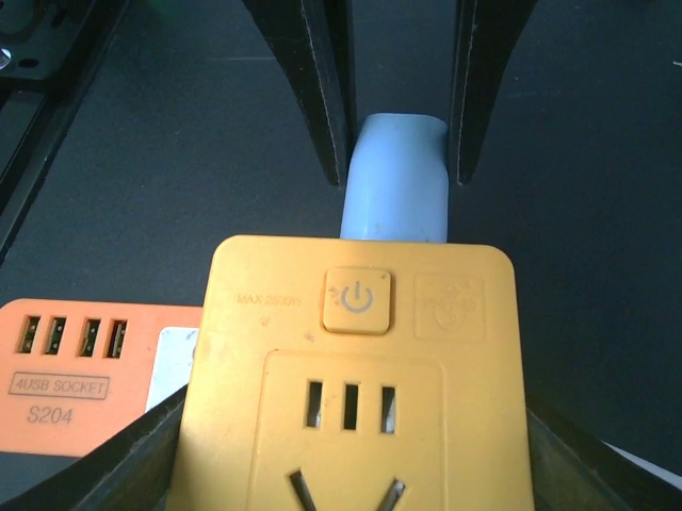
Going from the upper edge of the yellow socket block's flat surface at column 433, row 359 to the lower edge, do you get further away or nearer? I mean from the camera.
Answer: nearer
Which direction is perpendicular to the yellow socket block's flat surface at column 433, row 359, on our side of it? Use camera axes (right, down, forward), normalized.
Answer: x=-0.05, y=-0.38, z=-0.93
